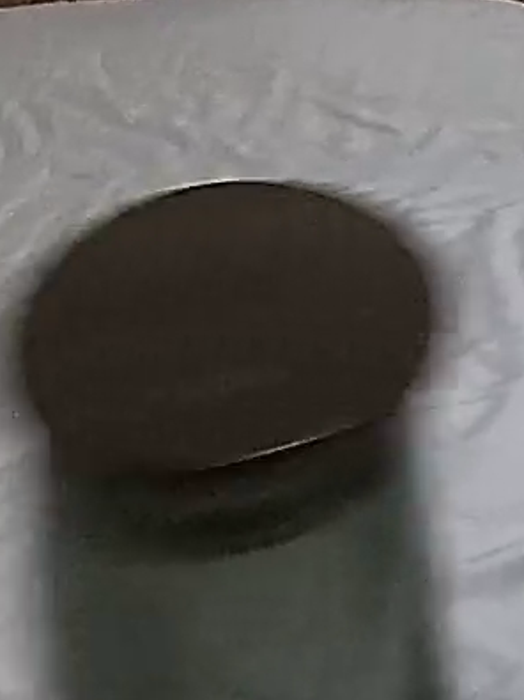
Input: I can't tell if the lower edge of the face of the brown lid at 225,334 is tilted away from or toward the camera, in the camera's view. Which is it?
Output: toward the camera
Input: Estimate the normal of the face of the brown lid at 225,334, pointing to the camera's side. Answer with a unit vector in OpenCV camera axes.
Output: (-0.06, -0.76, -0.65)
